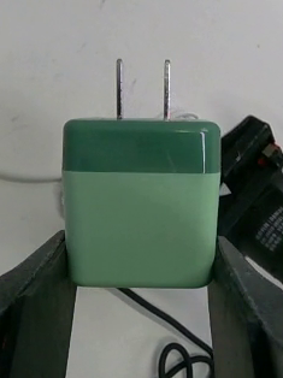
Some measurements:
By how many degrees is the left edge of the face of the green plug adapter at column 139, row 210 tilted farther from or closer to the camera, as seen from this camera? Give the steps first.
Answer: Normal (right, down, forward): x=-0.05, y=0.24, z=-0.97
Result: Farther by 3 degrees.
